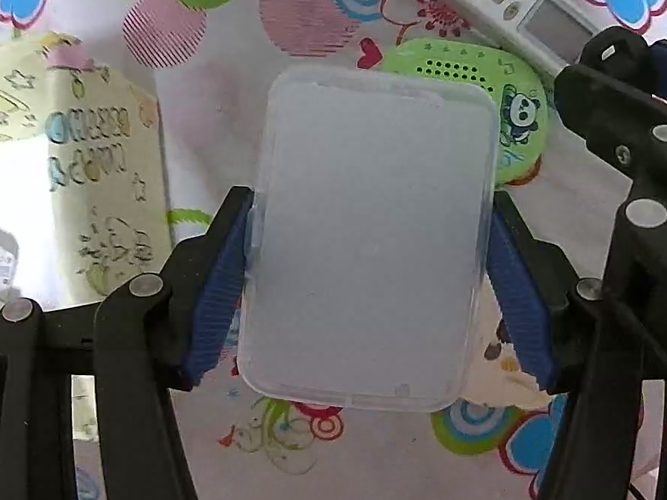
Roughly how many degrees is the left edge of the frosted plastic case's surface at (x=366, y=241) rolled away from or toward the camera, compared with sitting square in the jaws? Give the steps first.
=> Normal (right, down, forward): (-0.05, 0.15, -0.99)
Line between the fingertips: (1.00, 0.01, -0.05)
Result: 0°
